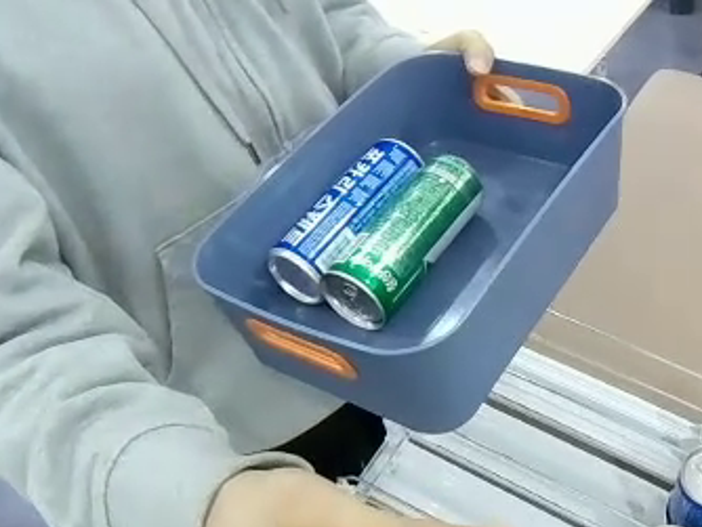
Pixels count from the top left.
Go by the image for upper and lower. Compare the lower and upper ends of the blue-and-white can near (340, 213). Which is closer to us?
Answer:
The lower end
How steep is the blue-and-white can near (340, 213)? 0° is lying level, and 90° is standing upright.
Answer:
3 degrees
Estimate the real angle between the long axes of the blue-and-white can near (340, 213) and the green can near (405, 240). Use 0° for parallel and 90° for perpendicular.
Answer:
4 degrees
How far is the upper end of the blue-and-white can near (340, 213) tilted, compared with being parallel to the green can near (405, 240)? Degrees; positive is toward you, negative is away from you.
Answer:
-3
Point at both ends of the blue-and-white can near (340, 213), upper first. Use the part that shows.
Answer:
(404, 142) and (278, 286)
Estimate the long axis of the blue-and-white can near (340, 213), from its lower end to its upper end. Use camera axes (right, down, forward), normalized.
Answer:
[0.54, -0.68, 0.50]
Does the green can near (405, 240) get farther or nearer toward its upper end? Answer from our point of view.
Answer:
Farther
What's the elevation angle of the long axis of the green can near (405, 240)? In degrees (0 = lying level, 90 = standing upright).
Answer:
2 degrees
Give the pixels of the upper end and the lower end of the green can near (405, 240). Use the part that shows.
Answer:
(472, 166) and (341, 316)
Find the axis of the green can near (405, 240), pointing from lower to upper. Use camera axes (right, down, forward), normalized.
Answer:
[0.59, -0.67, 0.45]
